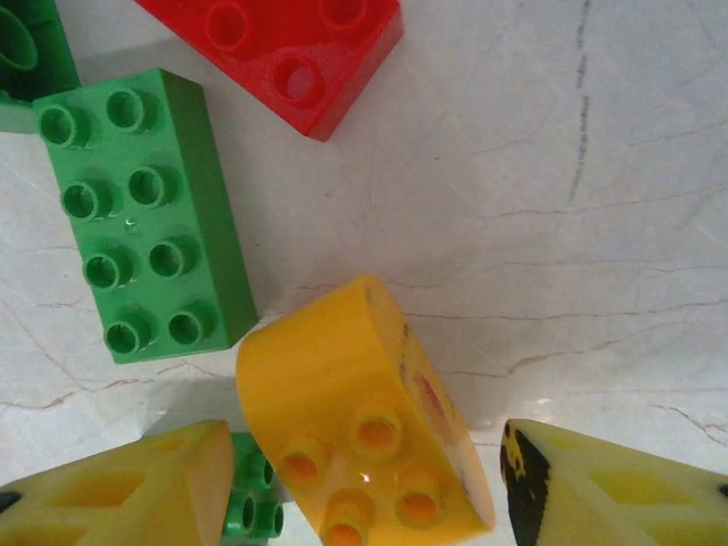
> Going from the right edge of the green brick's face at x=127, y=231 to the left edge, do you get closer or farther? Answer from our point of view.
Farther
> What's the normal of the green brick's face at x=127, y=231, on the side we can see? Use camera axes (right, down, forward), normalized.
(-0.11, 0.22, -0.97)
